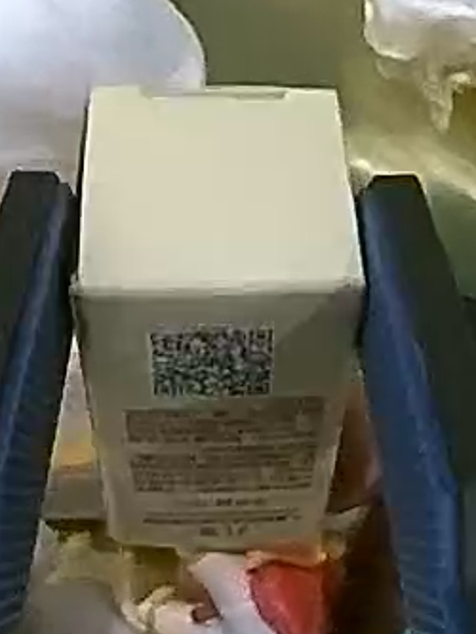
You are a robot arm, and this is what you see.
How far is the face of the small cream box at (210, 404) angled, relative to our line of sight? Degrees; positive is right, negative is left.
2
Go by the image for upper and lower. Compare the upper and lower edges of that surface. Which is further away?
Lower.
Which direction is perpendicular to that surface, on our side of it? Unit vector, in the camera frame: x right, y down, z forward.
(0.04, 0.80, -0.59)
